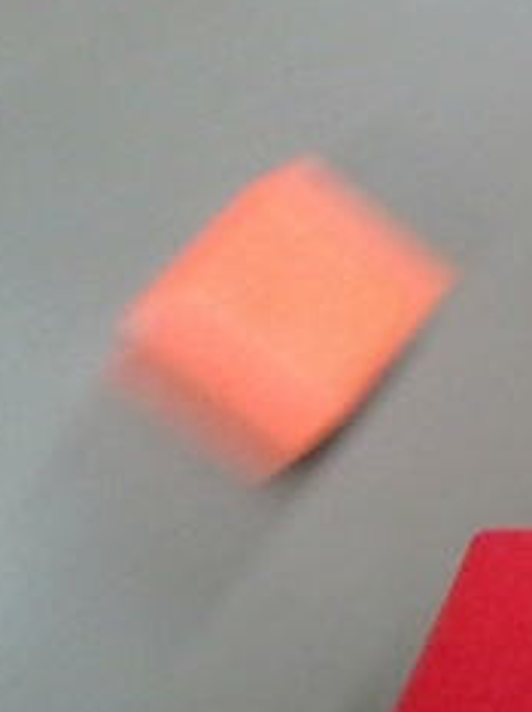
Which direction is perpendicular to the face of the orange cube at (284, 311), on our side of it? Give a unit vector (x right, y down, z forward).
x=0.23, y=-0.31, z=-0.92
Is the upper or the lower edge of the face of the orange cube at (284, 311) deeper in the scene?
Upper.
